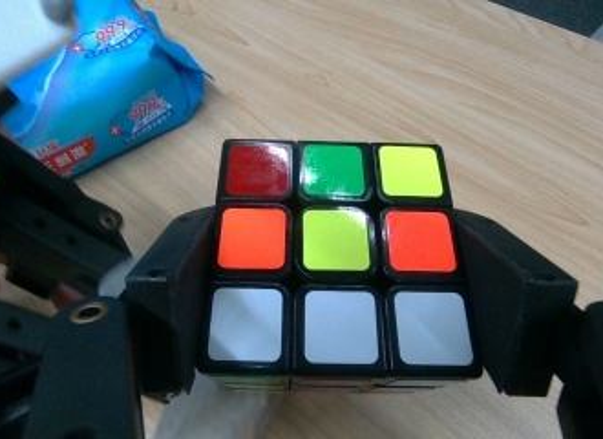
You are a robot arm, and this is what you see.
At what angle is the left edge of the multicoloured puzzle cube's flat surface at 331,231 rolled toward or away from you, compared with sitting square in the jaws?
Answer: Toward me by 1 deg.
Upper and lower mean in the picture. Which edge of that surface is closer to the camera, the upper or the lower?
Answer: The lower edge.
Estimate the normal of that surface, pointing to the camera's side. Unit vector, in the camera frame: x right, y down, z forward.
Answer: [0.05, -0.47, -0.88]
